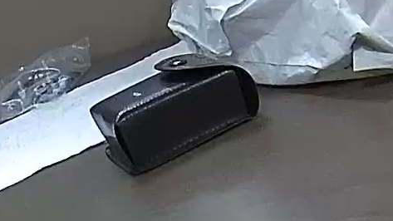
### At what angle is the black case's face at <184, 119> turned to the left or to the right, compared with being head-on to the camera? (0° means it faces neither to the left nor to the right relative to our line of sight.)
21 deg to the right.

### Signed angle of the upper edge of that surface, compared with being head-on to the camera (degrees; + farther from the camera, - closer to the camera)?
-6

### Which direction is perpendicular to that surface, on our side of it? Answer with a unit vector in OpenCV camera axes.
[0.37, 0.08, -0.92]

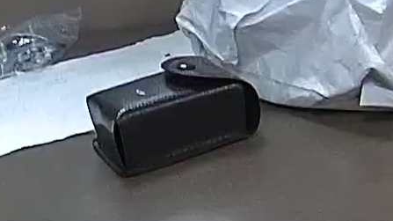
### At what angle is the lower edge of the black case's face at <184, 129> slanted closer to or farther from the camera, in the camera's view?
14 deg farther from the camera.

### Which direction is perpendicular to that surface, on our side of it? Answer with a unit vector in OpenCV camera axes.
[0.43, 0.20, -0.88]

